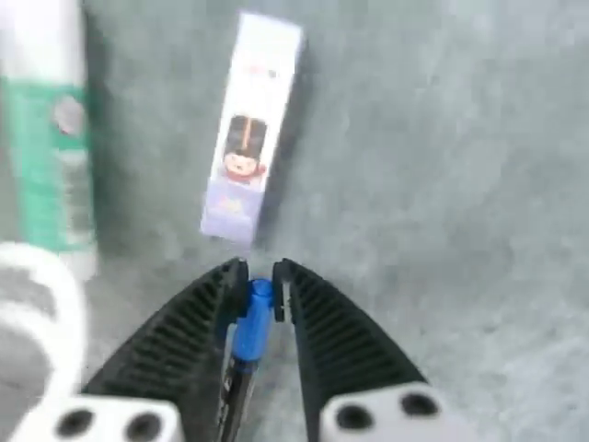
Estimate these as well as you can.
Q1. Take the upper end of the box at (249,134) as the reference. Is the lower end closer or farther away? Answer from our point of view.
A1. Farther away.

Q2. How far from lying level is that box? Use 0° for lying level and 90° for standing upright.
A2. 0°.

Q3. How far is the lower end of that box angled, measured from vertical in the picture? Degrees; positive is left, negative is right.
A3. 13

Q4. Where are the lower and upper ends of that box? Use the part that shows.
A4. (225,240) and (275,18)

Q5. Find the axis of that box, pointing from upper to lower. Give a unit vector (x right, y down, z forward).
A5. [-0.26, 0.89, 0.38]

